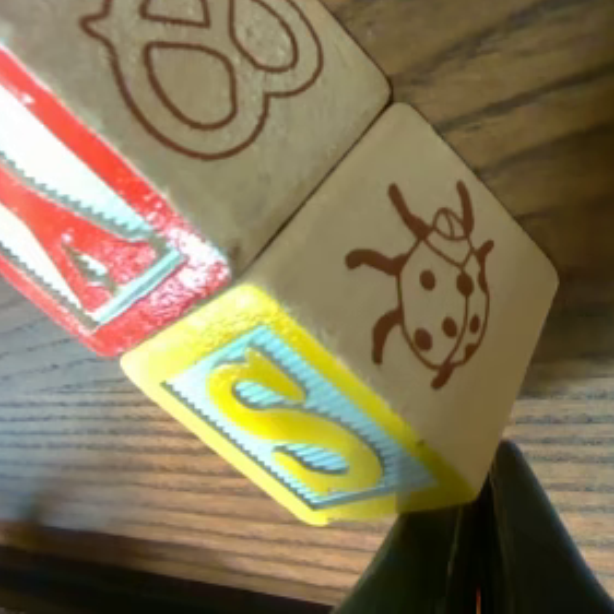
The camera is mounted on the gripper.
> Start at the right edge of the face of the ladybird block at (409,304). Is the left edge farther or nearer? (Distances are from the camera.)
nearer
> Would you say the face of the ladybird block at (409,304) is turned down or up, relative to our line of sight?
up
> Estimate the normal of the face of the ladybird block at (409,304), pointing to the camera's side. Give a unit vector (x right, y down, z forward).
x=0.51, y=-0.24, z=-0.83
